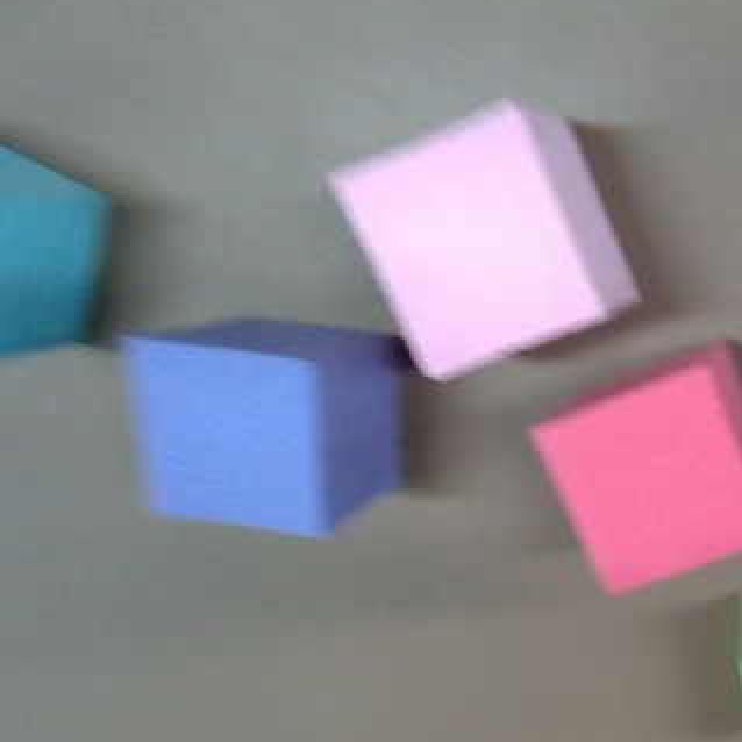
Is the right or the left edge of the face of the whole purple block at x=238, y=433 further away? Left
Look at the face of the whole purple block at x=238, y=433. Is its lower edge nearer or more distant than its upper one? More distant
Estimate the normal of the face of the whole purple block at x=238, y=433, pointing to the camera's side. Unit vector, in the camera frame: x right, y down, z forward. x=-0.39, y=0.18, z=-0.90
